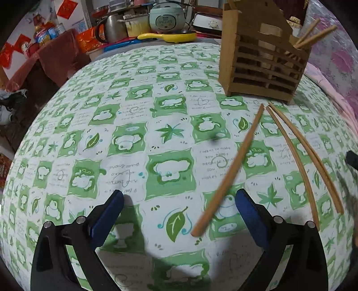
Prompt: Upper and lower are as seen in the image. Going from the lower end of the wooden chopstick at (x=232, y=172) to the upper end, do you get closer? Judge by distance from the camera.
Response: no

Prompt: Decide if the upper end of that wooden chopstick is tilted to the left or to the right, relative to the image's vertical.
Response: right

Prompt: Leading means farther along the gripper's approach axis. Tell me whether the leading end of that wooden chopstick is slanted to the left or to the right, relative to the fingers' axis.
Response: right

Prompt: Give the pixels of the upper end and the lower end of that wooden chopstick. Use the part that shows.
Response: (x=262, y=103) and (x=192, y=236)

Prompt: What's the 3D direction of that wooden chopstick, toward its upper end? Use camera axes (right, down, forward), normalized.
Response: (0.59, -0.66, 0.47)

